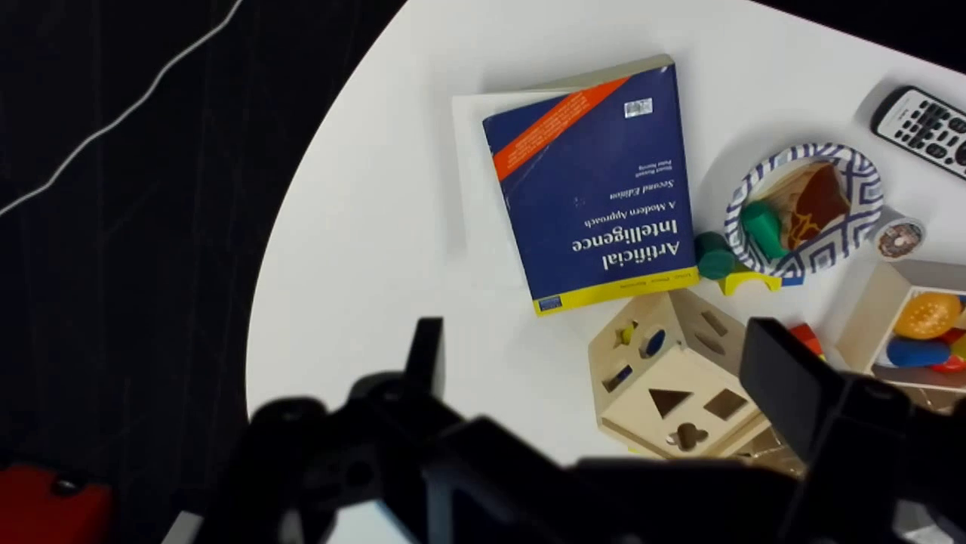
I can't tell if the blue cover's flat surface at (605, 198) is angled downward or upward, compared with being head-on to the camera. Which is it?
down

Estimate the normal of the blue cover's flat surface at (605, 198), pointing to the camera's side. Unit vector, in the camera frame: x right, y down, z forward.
[-0.01, 0.53, -0.85]

